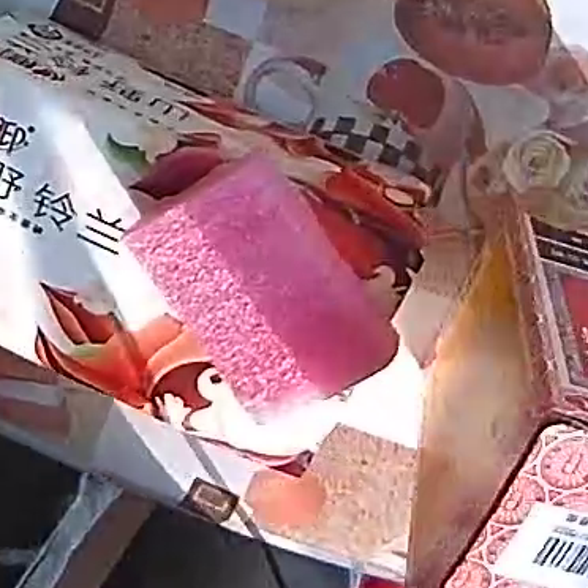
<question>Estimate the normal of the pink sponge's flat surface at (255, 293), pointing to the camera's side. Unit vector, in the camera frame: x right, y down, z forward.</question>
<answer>[-0.12, 0.39, -0.91]</answer>
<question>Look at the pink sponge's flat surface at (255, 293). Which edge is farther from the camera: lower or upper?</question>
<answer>The lower edge.</answer>
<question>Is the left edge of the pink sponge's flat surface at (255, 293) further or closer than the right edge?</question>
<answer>Further.</answer>
